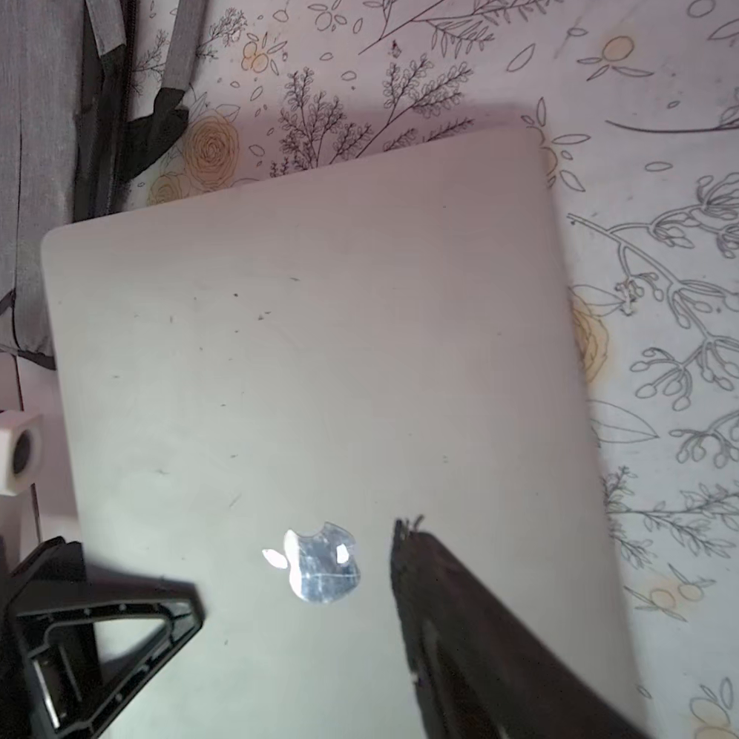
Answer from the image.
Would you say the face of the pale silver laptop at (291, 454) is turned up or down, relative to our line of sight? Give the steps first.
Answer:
Normal (right, down, forward): [0.11, 0.11, -0.99]
Result: down
